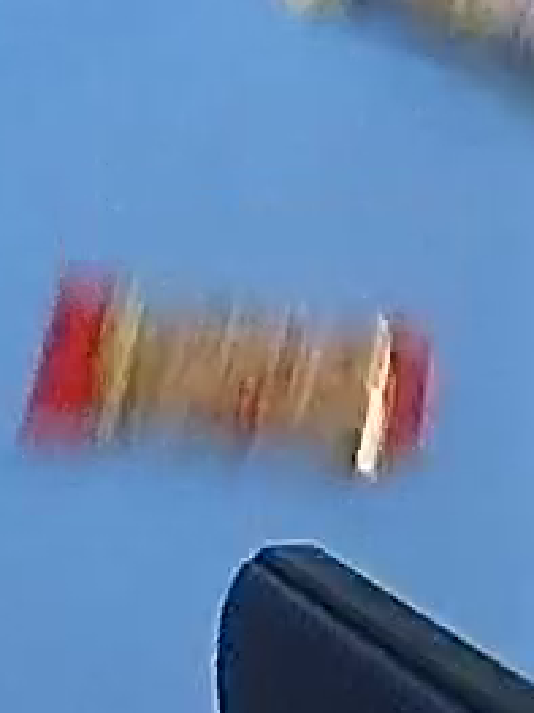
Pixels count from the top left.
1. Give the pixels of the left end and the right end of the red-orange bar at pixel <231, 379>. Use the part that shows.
<31, 346> and <430, 412>
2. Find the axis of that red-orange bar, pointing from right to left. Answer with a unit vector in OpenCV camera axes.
[-0.99, -0.17, 0.01]
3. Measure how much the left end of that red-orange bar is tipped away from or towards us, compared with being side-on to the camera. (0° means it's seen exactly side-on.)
2 degrees away from us
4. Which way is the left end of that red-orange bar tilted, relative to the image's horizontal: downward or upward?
upward
